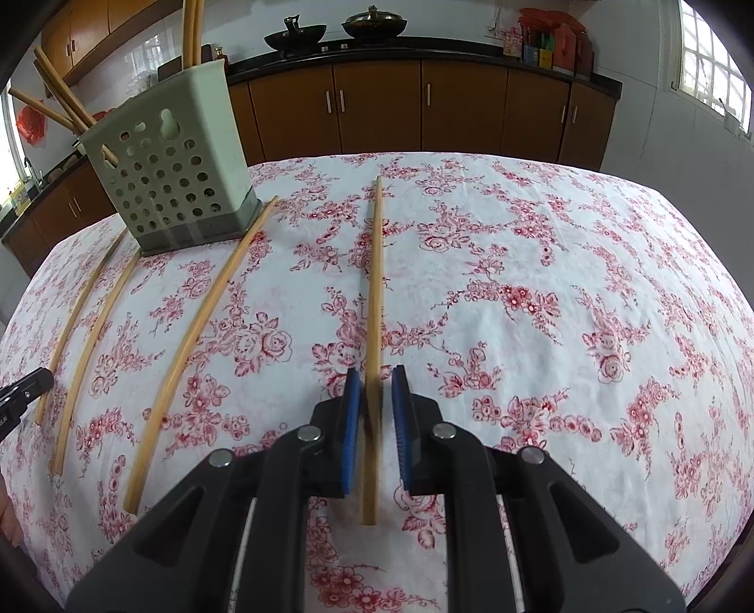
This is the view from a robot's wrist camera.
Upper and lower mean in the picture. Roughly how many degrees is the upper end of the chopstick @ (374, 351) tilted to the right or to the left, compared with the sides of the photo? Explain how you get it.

Ends: upper (378, 176); lower (370, 525)
Result: to the right by 1 degree

